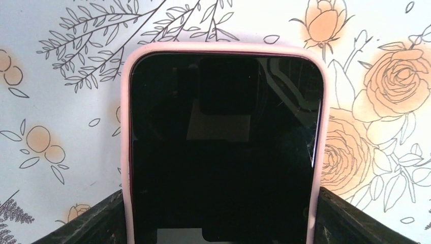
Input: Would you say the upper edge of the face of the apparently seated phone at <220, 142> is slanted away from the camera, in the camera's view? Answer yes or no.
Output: No.
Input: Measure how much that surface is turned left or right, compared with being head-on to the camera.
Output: 1 degree right.
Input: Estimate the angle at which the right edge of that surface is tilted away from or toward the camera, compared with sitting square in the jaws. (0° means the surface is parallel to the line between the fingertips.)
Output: 1 degree away from the camera.
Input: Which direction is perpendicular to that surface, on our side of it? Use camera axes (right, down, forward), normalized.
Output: [0.00, 0.14, -0.99]
